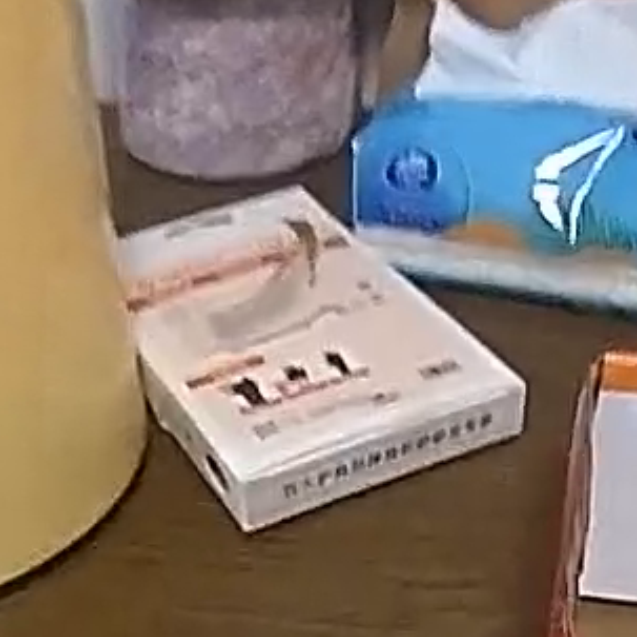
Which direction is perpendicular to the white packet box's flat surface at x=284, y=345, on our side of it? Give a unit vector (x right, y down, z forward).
[-0.05, -0.84, -0.54]

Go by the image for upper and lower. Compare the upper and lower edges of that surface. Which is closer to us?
lower

